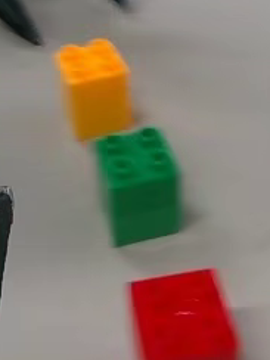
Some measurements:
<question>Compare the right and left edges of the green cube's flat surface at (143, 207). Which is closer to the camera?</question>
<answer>The left edge.</answer>
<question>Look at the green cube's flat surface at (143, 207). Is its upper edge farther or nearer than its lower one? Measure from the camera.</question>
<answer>Nearer.</answer>
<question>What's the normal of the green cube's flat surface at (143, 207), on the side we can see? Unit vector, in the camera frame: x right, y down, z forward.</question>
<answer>x=0.26, y=0.66, z=-0.71</answer>
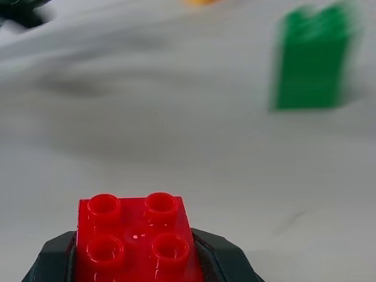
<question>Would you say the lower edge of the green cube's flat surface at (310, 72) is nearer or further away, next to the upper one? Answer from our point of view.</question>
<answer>Further away.</answer>
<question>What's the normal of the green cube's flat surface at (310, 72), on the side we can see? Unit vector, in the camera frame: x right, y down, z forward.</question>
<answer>x=-0.17, y=0.55, z=-0.82</answer>
